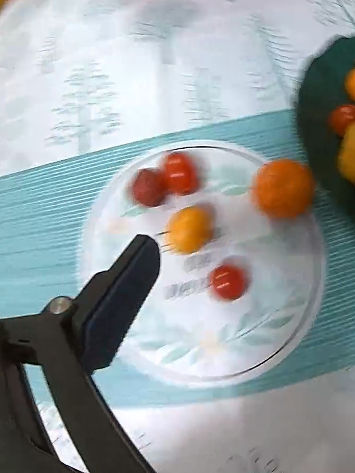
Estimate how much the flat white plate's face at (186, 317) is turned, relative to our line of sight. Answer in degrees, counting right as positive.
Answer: -13
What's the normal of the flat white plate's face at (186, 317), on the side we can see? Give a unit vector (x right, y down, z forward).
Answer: x=-0.24, y=-0.21, z=-0.95
